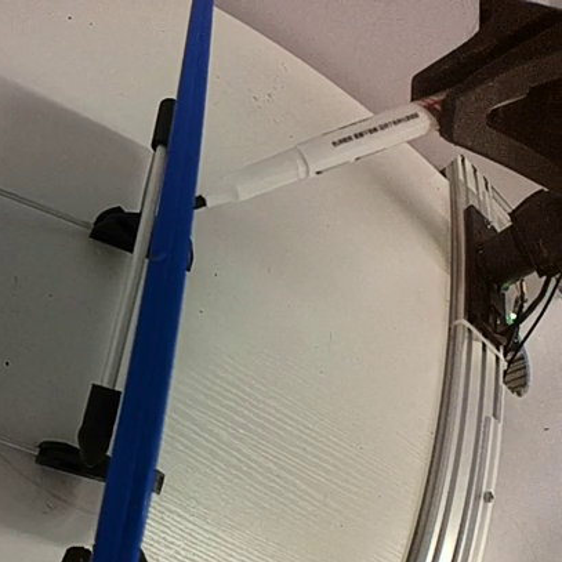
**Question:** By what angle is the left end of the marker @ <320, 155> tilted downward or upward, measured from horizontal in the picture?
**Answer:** 20° down

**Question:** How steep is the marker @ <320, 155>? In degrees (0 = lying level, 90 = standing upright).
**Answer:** 34°

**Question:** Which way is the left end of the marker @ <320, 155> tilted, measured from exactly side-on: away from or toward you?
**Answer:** toward

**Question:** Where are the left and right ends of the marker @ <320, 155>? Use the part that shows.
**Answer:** <195, 204> and <448, 110>

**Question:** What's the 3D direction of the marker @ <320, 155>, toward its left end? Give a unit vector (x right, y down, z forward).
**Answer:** [-0.92, 0.37, -0.16]

